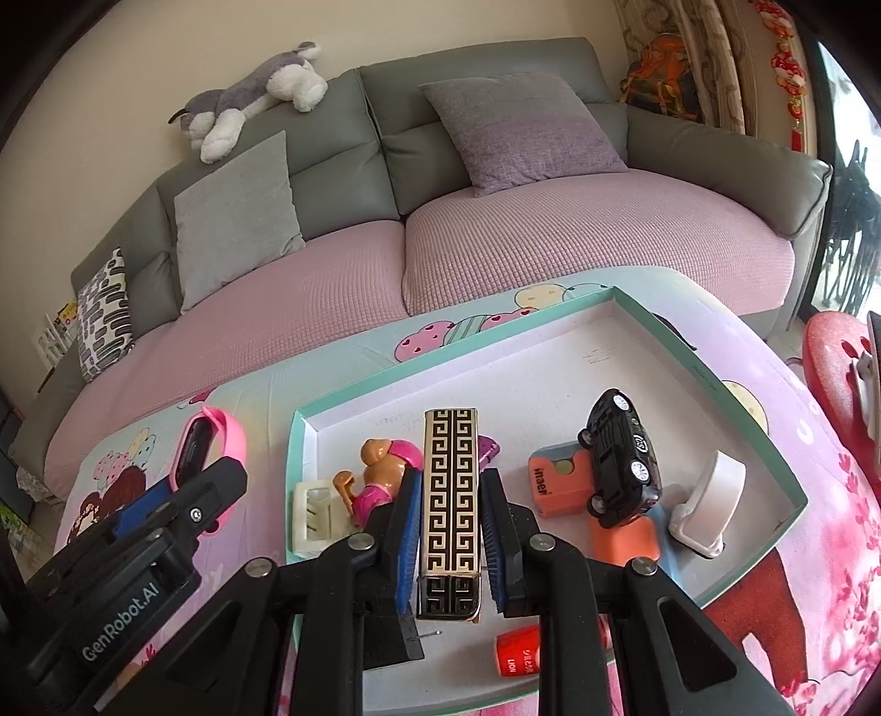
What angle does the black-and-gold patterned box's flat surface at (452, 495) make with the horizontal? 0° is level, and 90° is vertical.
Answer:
14°
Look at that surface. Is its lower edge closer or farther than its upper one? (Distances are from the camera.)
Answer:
closer
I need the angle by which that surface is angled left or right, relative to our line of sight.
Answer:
left by 1°
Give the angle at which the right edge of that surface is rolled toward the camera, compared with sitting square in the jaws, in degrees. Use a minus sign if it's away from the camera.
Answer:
2
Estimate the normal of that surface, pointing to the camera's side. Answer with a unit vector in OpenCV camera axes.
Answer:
x=-0.04, y=-0.70, z=-0.71
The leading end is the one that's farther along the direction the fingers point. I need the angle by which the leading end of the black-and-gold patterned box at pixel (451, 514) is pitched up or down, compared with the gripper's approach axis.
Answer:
up by 37°
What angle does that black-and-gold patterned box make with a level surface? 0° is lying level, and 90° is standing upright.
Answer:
6°
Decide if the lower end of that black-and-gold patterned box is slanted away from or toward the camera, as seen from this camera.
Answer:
toward the camera
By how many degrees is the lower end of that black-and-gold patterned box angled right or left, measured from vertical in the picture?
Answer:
left by 1°
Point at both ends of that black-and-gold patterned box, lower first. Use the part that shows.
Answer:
(448, 620) and (453, 407)
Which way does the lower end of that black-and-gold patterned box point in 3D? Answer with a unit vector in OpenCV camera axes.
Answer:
x=-0.04, y=0.73, z=-0.68
